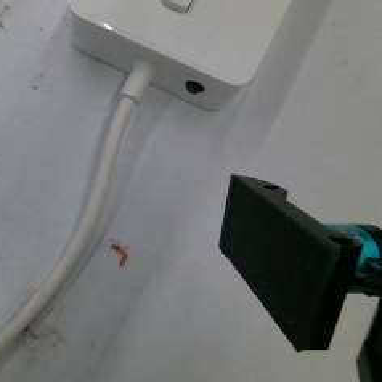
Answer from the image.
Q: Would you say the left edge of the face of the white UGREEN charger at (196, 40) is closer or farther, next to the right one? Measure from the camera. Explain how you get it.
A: Normal (right, down, forward): x=0.28, y=-0.12, z=-0.95
Result: Closer.
